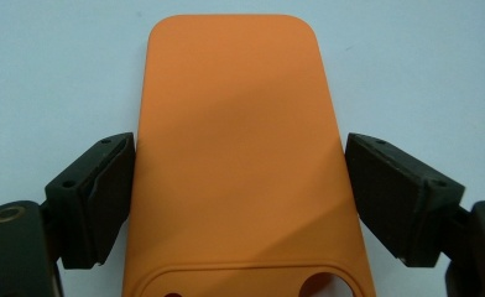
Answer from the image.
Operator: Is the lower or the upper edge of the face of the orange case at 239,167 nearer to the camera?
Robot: the lower edge
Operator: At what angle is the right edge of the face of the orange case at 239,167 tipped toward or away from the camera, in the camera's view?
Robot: away from the camera by 5°
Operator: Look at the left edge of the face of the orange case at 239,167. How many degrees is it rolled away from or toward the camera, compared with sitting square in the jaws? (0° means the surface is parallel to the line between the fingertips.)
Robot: toward the camera by 1°
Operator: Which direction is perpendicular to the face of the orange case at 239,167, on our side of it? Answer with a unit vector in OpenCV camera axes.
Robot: (0.09, -0.39, -0.92)
